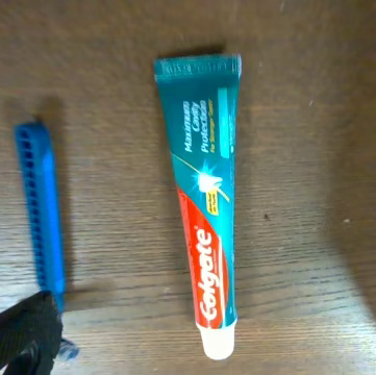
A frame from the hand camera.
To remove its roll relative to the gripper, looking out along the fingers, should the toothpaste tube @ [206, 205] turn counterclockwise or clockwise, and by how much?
Turn it 5 degrees clockwise.

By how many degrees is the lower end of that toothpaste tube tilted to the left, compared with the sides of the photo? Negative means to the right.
-6

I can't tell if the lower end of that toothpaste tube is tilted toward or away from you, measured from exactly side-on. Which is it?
Away from me.

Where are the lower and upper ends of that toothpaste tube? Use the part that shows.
[221, 359] and [191, 56]

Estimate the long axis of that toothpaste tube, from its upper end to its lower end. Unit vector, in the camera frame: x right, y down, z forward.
x=0.11, y=0.96, z=0.25

